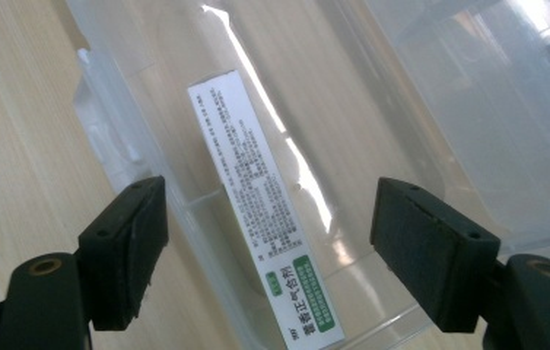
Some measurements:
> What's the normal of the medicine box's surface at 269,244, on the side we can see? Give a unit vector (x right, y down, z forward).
(0.05, -0.08, -1.00)
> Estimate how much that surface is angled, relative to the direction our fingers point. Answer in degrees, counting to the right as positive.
-4
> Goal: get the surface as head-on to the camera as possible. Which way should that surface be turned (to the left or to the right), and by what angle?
Turn it to the left by 2 degrees
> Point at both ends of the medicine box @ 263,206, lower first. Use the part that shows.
319,349 and 212,77
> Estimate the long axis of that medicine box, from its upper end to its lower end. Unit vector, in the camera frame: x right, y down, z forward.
(0.37, 0.93, -0.06)
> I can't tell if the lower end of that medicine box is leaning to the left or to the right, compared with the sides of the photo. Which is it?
To the right
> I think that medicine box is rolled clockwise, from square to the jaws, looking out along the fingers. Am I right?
No
